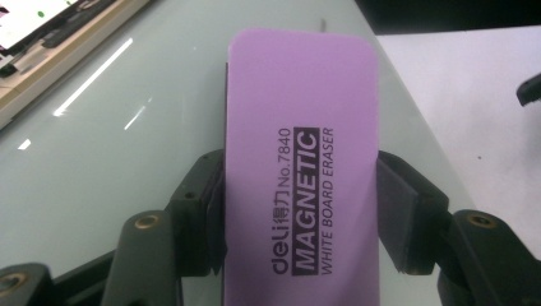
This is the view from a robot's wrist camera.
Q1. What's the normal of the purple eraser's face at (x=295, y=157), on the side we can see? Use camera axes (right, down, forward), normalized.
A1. x=0.07, y=-0.10, z=-0.99

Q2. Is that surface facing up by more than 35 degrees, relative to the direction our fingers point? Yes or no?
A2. no

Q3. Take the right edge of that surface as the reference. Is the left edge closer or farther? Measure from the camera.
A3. closer

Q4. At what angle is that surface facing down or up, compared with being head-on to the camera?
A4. up by 5 degrees

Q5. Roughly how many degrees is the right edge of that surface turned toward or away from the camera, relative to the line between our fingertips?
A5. away from the camera by 4 degrees

